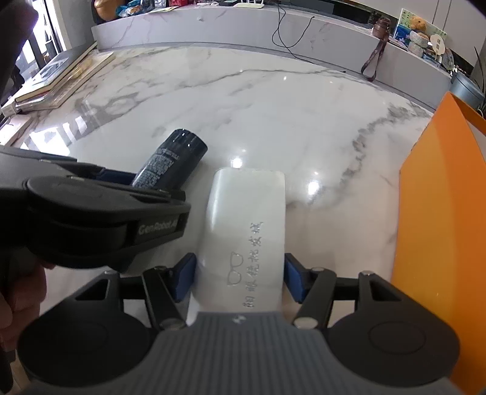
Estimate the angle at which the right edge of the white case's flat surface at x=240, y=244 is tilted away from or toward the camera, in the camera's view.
toward by 1°
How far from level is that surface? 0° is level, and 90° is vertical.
6°
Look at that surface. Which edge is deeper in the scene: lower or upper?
upper
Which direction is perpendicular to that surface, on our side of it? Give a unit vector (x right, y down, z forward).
x=-0.01, y=-0.46, z=-0.89
